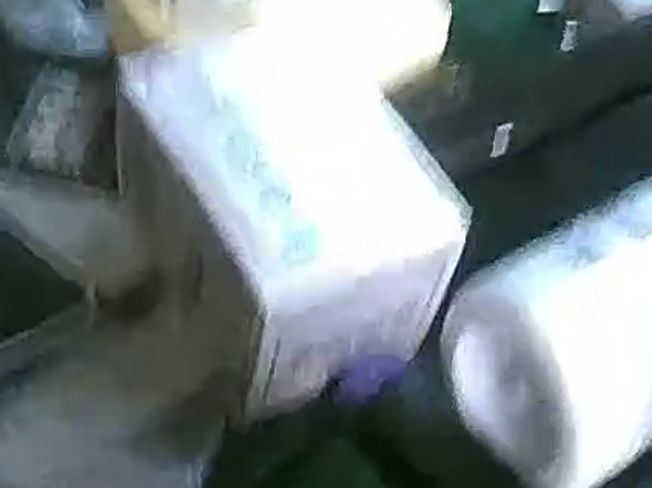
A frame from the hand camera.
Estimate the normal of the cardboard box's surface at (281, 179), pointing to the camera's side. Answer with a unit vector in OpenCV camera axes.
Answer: [0.18, -0.63, -0.75]
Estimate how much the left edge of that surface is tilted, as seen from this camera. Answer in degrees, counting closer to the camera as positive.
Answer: 10
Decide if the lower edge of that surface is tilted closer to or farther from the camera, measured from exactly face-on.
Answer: Closer
